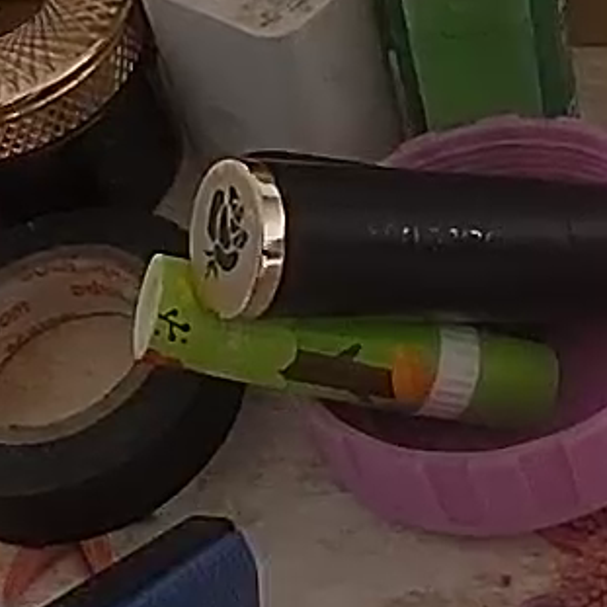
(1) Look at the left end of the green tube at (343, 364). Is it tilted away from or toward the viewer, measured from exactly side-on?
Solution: toward the viewer
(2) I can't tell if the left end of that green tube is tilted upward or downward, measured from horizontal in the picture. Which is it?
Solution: upward
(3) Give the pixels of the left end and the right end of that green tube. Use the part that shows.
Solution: (128, 329) and (559, 395)
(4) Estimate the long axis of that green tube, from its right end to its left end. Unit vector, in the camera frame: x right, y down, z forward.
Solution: [-0.95, -0.15, -0.27]
